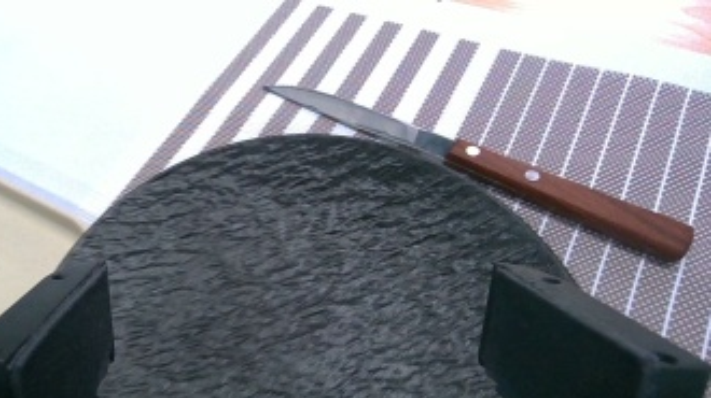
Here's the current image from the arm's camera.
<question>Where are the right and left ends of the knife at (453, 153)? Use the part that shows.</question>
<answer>(691, 243) and (267, 82)</answer>
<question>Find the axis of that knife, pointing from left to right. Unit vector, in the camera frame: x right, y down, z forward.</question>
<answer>x=0.84, y=0.41, z=-0.34</answer>
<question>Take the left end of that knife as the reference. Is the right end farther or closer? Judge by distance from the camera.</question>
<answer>closer</answer>
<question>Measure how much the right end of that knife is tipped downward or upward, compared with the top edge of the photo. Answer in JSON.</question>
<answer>{"direction": "down", "degrees": 21}</answer>
